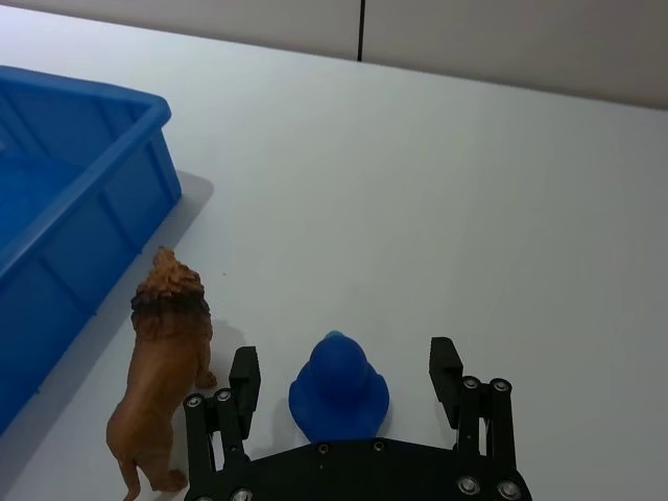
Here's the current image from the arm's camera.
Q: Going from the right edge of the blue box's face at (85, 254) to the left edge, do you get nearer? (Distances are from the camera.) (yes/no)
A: Yes.
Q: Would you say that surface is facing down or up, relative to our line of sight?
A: Down.
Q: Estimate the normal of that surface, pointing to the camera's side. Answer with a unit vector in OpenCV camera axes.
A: (0.96, 0.28, -0.08)
